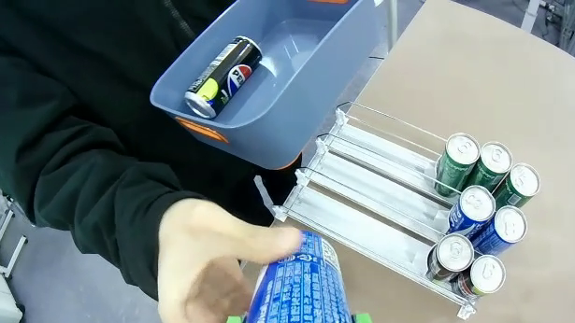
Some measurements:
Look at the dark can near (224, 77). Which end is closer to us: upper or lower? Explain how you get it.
Ends: lower (195, 113); upper (254, 42)
Axis, upper to lower (right, down, forward): x=-0.55, y=0.79, z=-0.26
Result: the lower end
